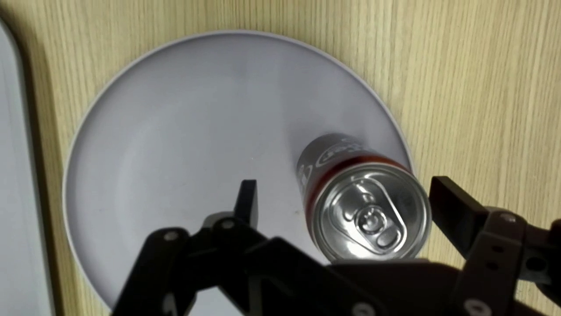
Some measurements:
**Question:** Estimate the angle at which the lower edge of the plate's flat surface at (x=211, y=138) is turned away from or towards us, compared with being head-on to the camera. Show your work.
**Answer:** Normal (right, down, forward): (-0.01, 0.22, -0.98)
Result: away from us by 9°

